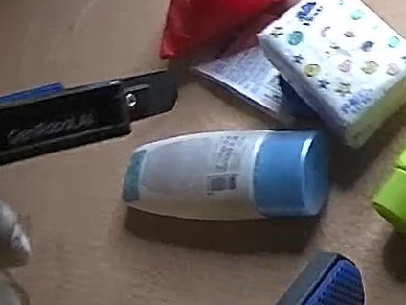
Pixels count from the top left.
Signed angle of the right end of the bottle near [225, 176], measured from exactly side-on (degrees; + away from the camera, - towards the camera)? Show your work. Ends: right [331, 173]; left [121, 177]
Axis, left to right (right, down, forward): [0.74, -0.04, -0.67]
Result: -42
